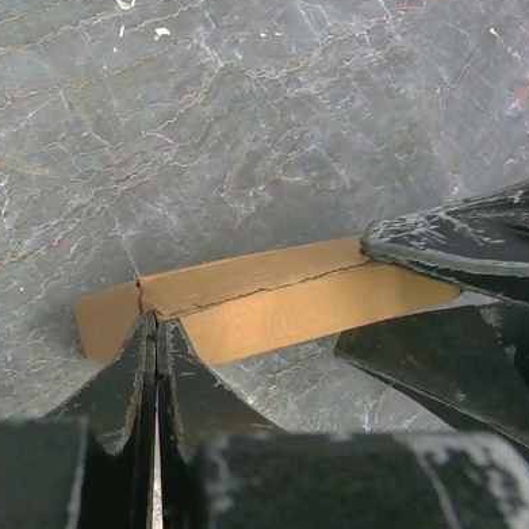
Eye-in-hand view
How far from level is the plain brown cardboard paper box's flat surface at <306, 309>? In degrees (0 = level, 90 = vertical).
27°
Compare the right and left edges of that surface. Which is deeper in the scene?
the right edge
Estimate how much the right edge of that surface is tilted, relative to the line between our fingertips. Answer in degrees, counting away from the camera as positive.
16
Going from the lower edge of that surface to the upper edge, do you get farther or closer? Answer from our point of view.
closer
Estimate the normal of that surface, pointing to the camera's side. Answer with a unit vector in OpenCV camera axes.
x=0.44, y=0.20, z=-0.88
